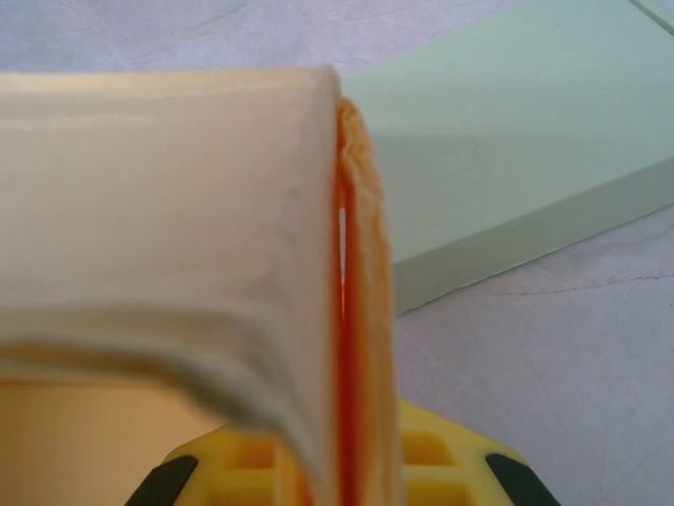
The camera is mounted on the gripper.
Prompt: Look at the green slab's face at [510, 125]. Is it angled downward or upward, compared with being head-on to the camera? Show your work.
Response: Normal (right, down, forward): (-0.24, -0.43, -0.87)
Result: Up

